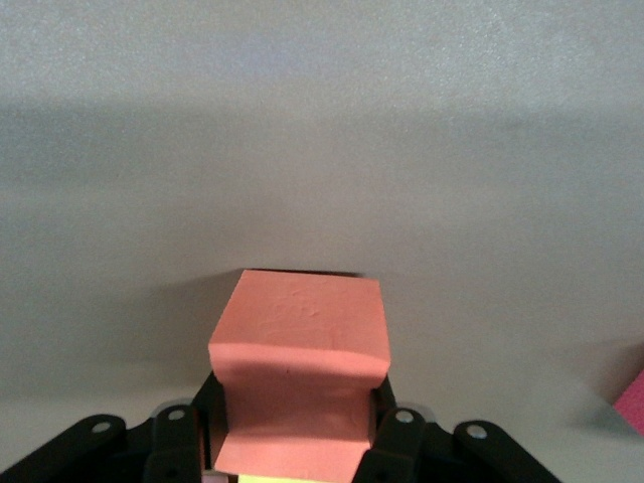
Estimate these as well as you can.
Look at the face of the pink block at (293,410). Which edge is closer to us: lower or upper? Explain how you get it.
Normal (right, down, forward): x=-0.04, y=0.31, z=-0.95
Result: upper
